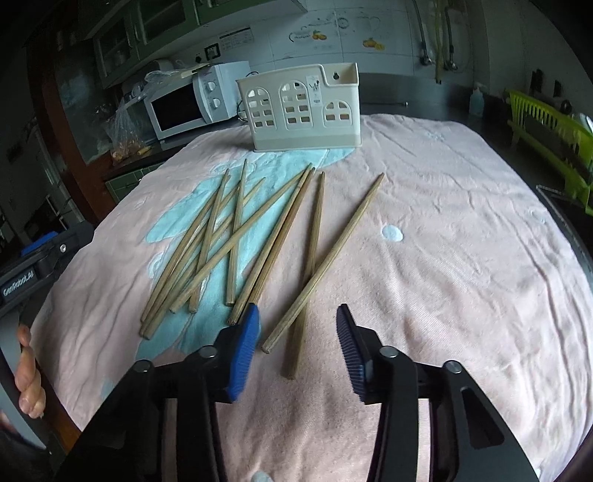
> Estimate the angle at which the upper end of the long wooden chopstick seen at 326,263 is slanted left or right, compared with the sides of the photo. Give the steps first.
Ends: upper 383,173; lower 264,352
Result: 34 degrees right
